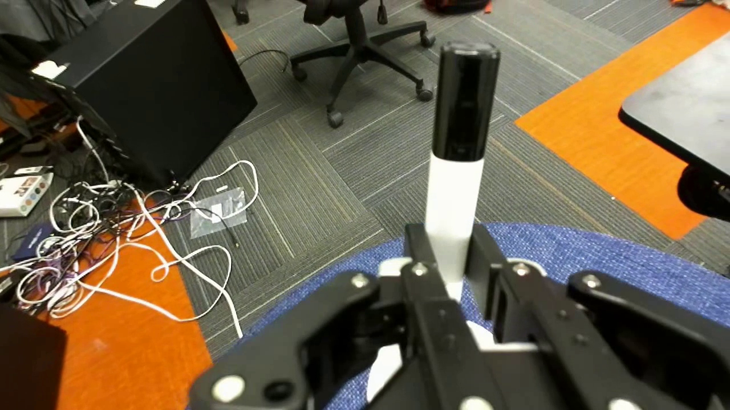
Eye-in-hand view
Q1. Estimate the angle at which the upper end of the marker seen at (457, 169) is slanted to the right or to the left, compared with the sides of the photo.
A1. To the right by 7°

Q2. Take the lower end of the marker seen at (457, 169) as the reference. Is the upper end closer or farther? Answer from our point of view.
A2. Closer

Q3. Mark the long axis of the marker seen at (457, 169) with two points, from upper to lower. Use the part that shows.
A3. (472, 43) and (442, 287)

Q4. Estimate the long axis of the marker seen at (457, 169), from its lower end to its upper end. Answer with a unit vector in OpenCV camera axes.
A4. (0.00, -0.86, -0.51)

